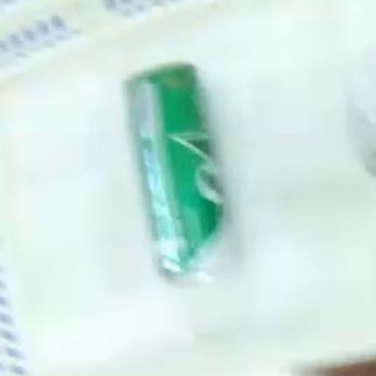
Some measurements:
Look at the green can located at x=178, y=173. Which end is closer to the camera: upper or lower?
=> lower
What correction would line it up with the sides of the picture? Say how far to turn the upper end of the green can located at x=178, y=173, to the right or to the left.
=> turn it right by 11°
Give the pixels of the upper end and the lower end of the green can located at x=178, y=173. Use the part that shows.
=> x=161, y=67 and x=200, y=278
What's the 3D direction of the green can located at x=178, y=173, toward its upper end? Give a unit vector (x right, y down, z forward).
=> [-0.21, -0.96, 0.20]
